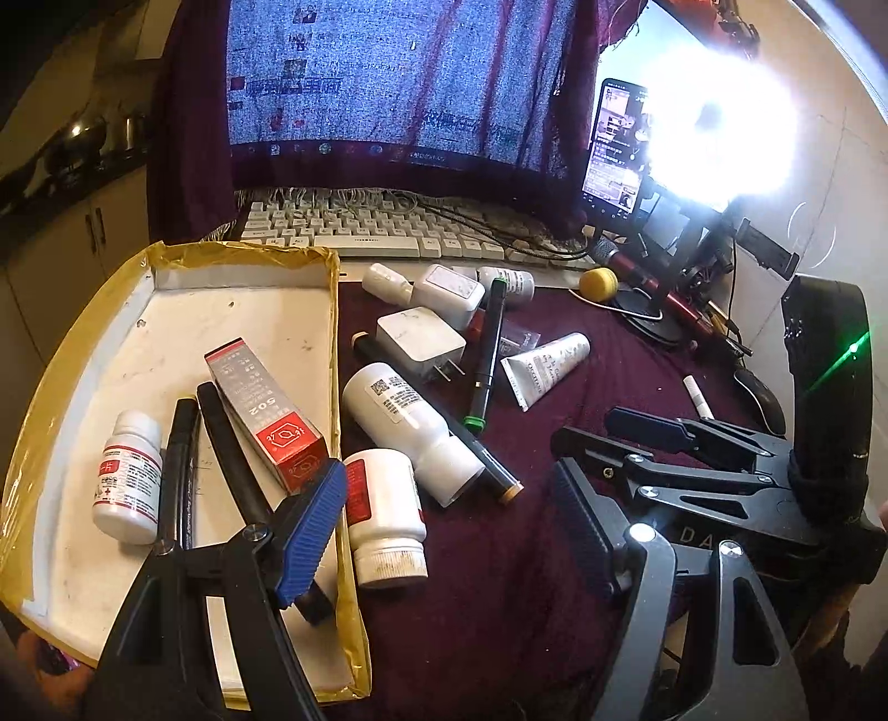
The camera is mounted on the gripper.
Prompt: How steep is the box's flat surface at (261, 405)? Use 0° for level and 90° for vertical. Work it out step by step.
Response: Normal (right, down, forward): x=0.20, y=-0.74, z=-0.64
Up: x=0.21, y=-0.73, z=-0.65
Result: 2 degrees.

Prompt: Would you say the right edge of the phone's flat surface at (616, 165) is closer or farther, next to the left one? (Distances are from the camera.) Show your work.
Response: Normal (right, down, forward): x=-0.79, y=0.39, z=-0.47
Result: Closer.

